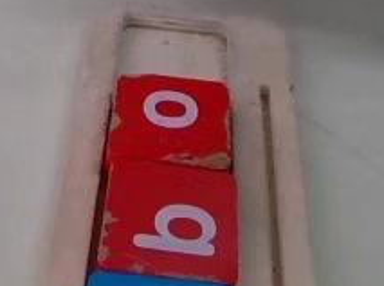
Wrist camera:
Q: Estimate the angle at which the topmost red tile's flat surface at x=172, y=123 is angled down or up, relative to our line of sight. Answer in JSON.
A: {"direction": "up", "degrees": 42}
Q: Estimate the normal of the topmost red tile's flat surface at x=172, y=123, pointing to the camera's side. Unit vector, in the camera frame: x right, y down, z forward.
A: [0.12, -0.65, -0.75]
